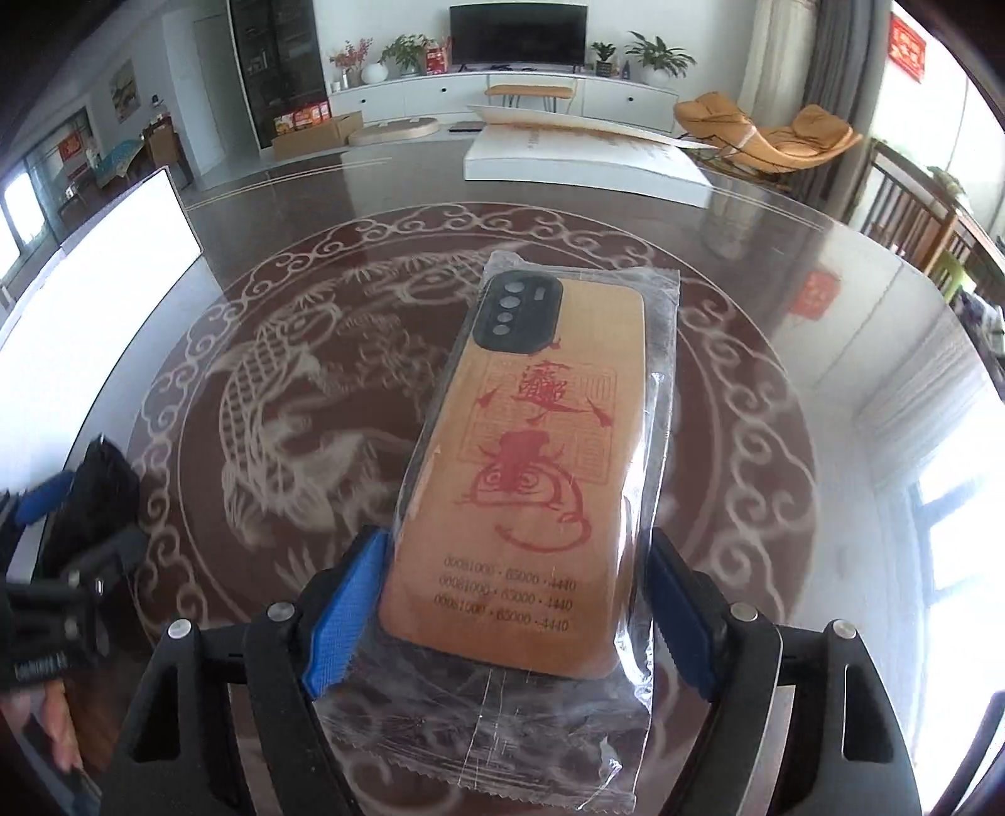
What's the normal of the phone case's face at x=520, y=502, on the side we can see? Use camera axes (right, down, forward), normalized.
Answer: (-0.05, -0.56, -0.82)
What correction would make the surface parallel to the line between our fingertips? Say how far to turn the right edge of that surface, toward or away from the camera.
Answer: Turn it away from the camera by 2°
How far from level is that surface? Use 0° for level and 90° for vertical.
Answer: 2°
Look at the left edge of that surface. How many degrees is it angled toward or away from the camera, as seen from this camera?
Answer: Away from the camera by 1°
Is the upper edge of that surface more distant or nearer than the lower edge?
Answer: More distant
